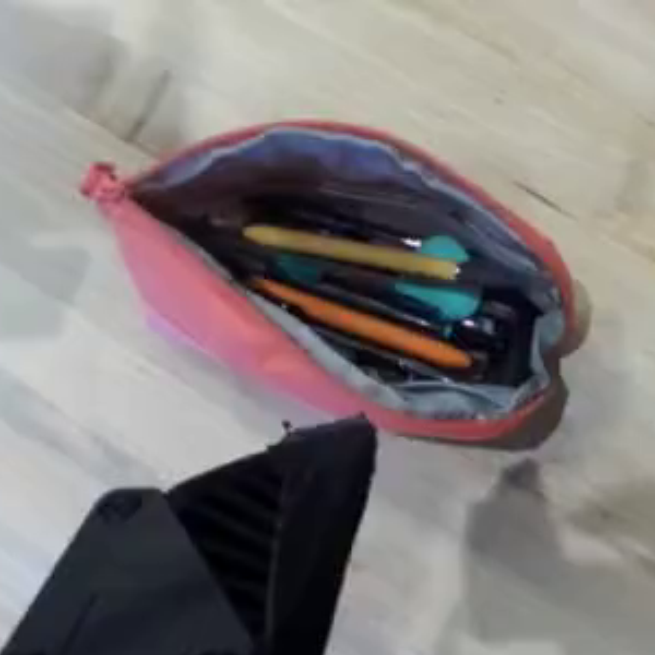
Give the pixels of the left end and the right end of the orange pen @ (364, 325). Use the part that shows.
(249, 281) and (471, 366)
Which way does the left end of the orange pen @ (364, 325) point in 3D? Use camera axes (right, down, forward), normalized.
x=-0.88, y=-0.34, z=0.33
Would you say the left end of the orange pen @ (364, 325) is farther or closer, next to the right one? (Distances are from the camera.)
farther
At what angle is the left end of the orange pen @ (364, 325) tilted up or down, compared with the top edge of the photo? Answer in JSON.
{"direction": "up", "degrees": 21}
